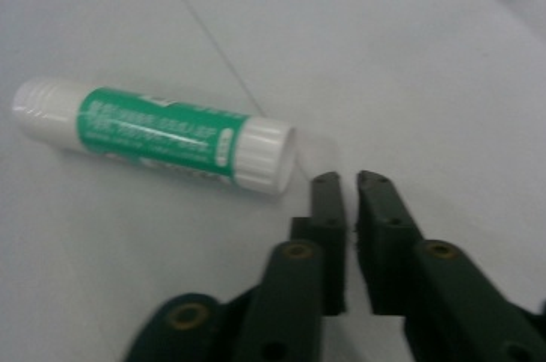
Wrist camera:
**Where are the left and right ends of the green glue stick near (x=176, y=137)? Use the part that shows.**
(x=13, y=103) and (x=294, y=162)

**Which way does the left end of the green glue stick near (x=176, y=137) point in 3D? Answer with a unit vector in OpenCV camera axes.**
(-0.95, -0.21, 0.24)

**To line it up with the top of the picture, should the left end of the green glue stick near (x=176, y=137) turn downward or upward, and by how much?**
turn it down by 12°

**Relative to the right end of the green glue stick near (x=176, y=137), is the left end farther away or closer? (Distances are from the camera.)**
farther away

